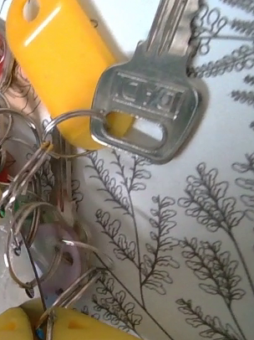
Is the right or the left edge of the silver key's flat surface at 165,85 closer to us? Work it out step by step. Normal (right, down, forward): [-0.42, 0.13, -0.90]
Result: right
